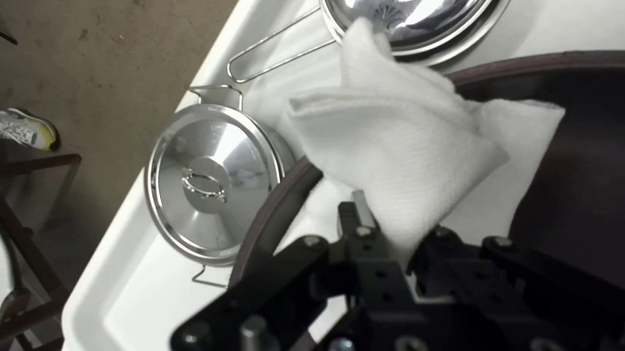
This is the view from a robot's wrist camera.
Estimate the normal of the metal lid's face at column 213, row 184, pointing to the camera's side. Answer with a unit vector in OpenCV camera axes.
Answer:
[-0.36, 0.06, -0.93]
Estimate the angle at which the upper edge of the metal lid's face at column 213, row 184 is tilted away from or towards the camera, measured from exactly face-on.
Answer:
Towards the camera by 6°.
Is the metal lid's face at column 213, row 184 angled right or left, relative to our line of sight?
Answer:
Left.
